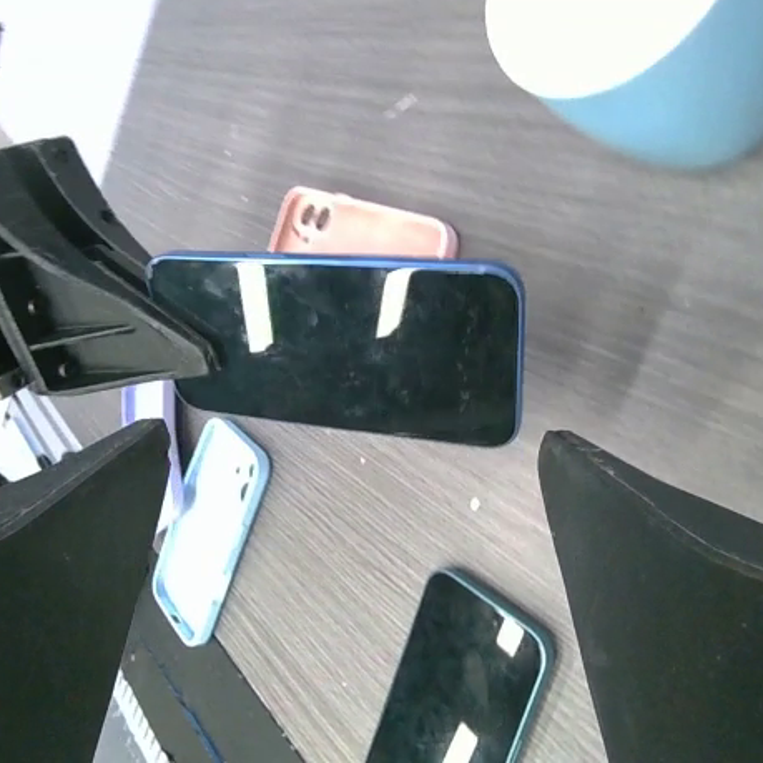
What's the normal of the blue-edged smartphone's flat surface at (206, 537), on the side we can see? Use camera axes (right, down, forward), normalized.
[-0.67, -0.11, -0.73]
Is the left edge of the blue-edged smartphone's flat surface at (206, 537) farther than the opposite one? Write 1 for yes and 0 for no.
1
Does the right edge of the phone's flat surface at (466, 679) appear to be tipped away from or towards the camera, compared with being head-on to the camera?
Towards the camera
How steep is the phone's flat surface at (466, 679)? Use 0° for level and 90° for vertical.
1 degree
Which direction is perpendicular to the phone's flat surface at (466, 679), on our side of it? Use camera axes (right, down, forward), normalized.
[-0.69, -0.11, -0.71]
